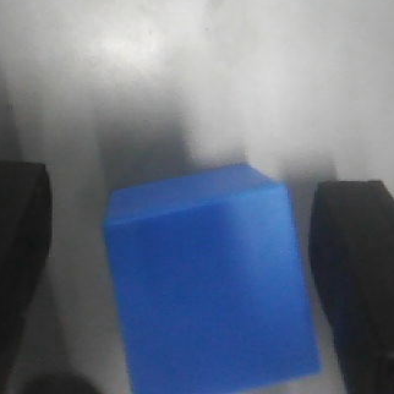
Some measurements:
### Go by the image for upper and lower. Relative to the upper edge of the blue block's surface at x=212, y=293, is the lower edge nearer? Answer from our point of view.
Nope

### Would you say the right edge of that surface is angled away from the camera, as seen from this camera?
Yep

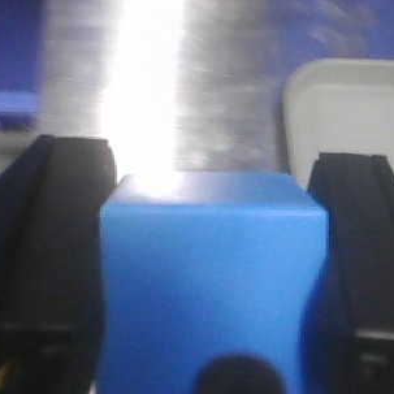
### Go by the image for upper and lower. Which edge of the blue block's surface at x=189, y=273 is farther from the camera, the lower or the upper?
The lower edge

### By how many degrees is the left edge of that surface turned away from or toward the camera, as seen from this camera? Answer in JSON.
{"direction": "toward", "degrees": 5}

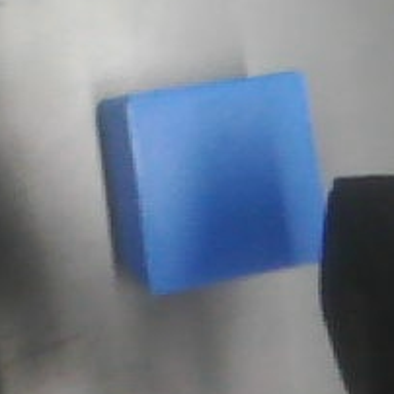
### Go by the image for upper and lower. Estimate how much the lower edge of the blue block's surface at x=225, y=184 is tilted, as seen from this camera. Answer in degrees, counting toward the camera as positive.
-3

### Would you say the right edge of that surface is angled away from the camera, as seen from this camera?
Yep

